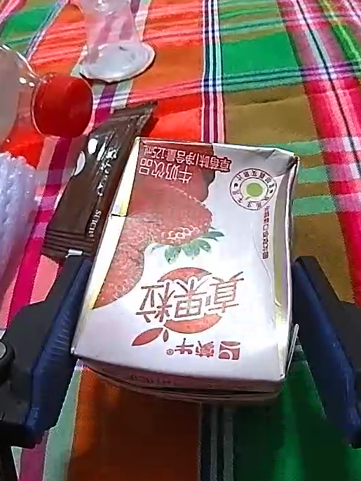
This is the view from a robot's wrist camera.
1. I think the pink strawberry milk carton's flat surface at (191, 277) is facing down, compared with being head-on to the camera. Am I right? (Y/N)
N
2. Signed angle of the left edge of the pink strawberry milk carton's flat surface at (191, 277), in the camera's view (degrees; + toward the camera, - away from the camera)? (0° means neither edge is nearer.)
-3
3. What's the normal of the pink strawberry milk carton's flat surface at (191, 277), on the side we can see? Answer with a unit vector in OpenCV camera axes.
(-0.07, -0.53, -0.84)
